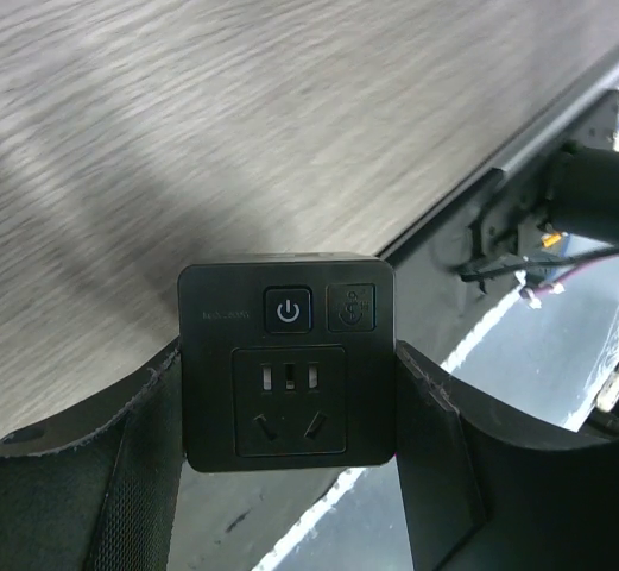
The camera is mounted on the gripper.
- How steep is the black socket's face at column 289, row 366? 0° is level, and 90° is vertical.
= 41°
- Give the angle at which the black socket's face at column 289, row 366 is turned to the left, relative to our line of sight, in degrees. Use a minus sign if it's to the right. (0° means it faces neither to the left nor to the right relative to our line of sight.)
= -2
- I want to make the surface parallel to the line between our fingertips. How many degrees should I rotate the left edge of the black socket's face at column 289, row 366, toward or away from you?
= Turn it 3° away from me
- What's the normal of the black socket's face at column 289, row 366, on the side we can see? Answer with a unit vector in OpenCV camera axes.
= x=0.08, y=0.05, z=-1.00
